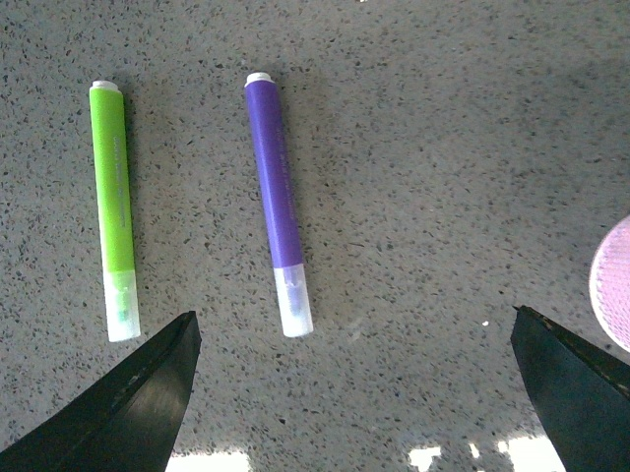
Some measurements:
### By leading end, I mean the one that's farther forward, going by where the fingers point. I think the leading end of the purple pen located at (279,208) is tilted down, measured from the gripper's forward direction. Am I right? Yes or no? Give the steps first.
Ends: upper (260,72); lower (297,336)
Axis, lower to upper (right, down, forward): x=-0.14, y=-0.99, z=0.00
Fingers: x=0.00, y=-0.49, z=0.87
Result: no

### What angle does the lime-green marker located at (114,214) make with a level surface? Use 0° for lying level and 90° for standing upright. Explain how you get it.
Ends: upper (104,81); lower (124,340)
Axis, lower to upper (right, down, forward): x=-0.06, y=-1.00, z=-0.02
Up: x=-0.04, y=-0.04, z=-1.00
Result: 3°

